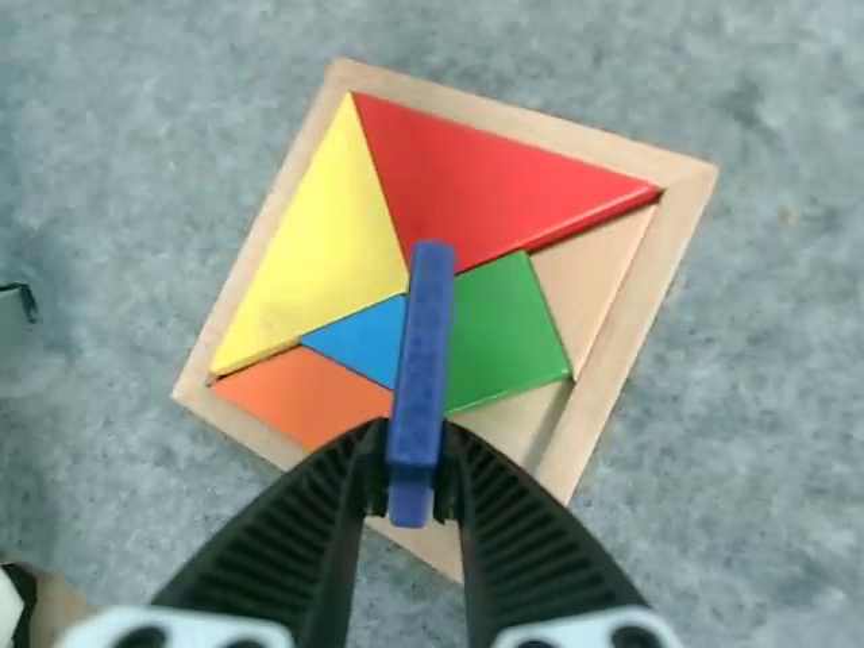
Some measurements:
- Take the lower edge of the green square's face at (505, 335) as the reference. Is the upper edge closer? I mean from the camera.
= no
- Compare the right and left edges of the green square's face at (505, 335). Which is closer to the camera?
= the right edge
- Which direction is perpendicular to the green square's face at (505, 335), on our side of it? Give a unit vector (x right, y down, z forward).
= x=-0.34, y=-0.20, z=-0.92
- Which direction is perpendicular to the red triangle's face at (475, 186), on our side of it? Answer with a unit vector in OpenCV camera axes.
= x=-0.32, y=-0.21, z=-0.92
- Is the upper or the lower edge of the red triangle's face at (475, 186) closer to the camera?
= the lower edge
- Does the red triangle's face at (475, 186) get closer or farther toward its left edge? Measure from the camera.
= farther
